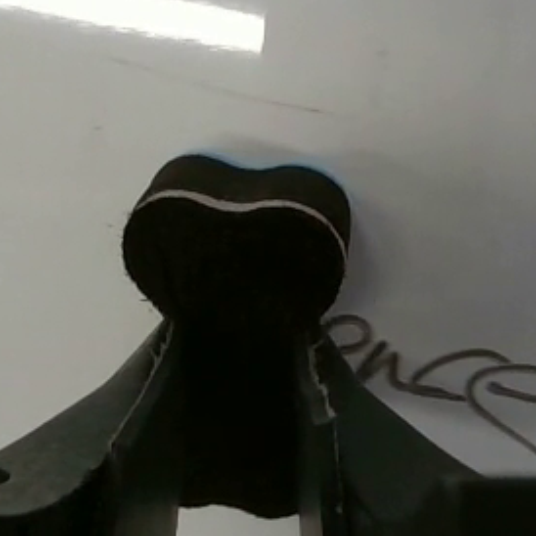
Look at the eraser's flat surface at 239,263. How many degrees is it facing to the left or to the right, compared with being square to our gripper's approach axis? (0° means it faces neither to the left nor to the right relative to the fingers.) to the left by 3 degrees
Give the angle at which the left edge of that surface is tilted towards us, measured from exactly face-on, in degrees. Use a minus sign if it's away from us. -6
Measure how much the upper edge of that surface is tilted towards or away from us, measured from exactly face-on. towards us by 21 degrees
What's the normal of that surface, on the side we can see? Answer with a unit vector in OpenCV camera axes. x=-0.06, y=0.37, z=-0.93
